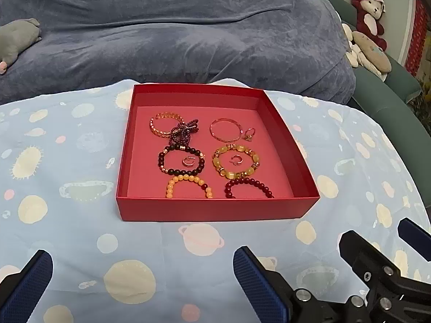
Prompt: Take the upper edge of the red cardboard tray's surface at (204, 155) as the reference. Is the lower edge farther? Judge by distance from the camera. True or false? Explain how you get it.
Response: Normal (right, down, forward): x=0.18, y=-0.68, z=-0.71
Result: false

